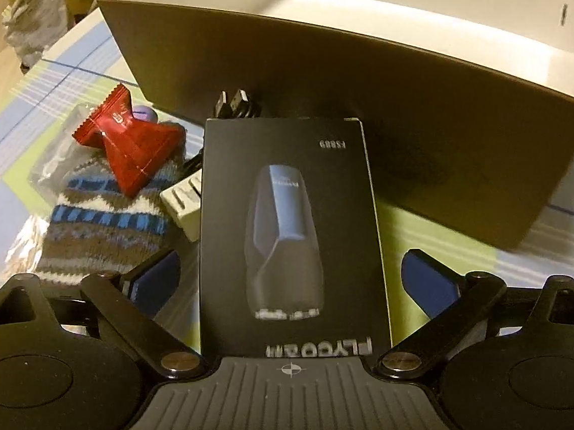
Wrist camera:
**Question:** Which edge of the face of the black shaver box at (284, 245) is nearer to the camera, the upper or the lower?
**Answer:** lower

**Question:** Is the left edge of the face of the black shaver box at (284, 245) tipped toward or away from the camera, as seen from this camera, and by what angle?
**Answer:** toward by 4 degrees

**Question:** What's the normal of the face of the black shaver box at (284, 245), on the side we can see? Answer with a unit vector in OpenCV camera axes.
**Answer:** (0.07, -0.33, -0.94)

